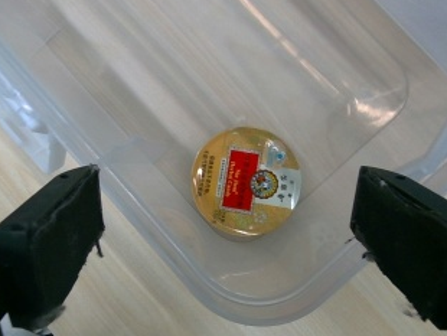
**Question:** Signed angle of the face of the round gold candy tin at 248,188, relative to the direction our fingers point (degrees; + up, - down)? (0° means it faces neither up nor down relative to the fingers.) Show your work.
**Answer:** Normal (right, down, forward): (0.03, 0.01, -1.00)
Fingers: (-0.08, -0.32, 0.94)
Result: 18

